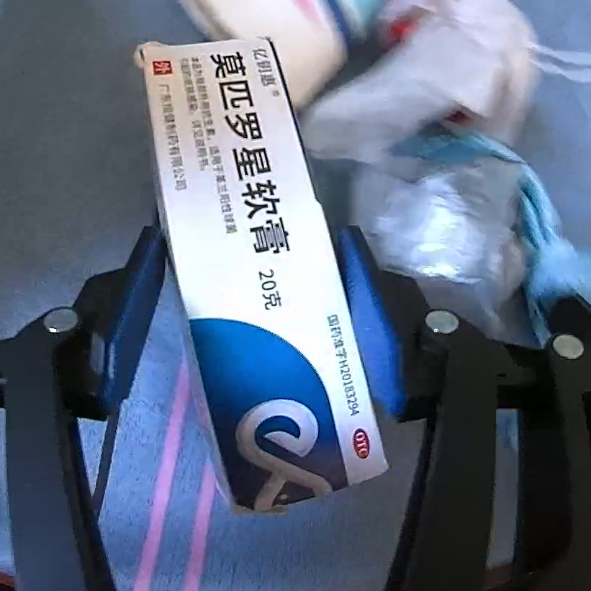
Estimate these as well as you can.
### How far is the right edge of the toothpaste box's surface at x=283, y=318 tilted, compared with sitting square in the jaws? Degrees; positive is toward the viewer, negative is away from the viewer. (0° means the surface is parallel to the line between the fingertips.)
-6

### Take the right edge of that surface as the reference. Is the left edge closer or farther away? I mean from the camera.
closer

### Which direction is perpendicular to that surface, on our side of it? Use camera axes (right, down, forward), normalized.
x=0.22, y=-0.03, z=-0.98

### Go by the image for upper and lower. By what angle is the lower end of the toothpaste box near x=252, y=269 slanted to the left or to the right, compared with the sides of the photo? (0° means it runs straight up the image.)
13° right

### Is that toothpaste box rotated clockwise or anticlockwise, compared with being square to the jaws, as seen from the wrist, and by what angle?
15° anticlockwise

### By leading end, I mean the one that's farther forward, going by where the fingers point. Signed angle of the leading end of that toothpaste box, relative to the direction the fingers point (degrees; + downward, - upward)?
-52

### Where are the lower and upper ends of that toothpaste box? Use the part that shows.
x=307, y=501 and x=202, y=32

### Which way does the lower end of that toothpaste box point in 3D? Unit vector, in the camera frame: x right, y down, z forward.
x=0.23, y=0.97, z=0.01

